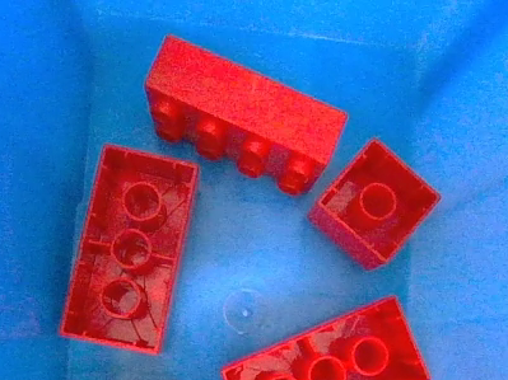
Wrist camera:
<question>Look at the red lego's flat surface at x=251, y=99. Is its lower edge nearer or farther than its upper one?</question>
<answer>nearer</answer>
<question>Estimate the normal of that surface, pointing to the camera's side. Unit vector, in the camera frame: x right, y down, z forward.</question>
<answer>(0.11, -0.29, -0.95)</answer>
